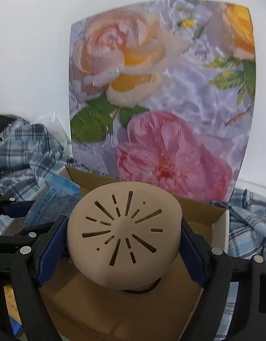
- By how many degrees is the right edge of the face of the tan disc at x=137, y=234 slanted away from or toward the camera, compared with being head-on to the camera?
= toward by 6°
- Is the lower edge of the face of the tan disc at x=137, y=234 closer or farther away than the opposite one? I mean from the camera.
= closer
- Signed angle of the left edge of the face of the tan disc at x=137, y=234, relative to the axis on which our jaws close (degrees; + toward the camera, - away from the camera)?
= -12
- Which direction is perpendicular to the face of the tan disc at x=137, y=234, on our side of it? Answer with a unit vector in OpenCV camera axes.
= (-0.14, -0.68, -0.72)
